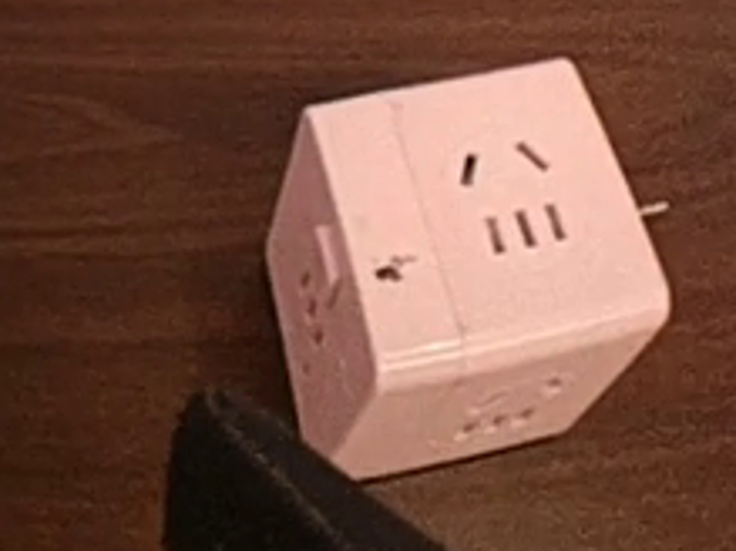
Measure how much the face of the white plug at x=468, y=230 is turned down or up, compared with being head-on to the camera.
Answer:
31 degrees up
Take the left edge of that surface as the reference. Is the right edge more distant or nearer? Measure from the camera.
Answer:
more distant
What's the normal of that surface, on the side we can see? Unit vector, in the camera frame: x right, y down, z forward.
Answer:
[0.21, -0.47, -0.86]
